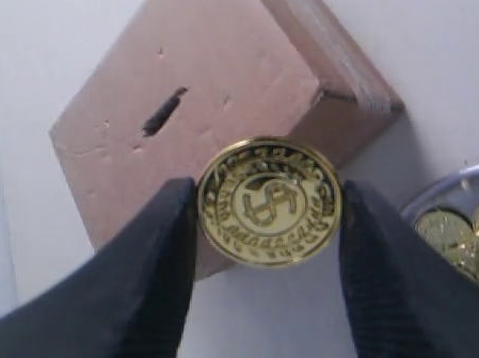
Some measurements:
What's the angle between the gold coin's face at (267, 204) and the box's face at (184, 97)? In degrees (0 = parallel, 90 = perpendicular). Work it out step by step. Normal (right, down, forward): [-0.13, 0.40, -0.91]
Other normal: [-0.64, 0.06, -0.77]
Result: 37 deg
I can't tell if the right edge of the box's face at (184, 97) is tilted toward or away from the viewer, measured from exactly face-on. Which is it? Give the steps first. Normal (right, down, forward): [-0.64, 0.06, -0.77]
Result: Toward
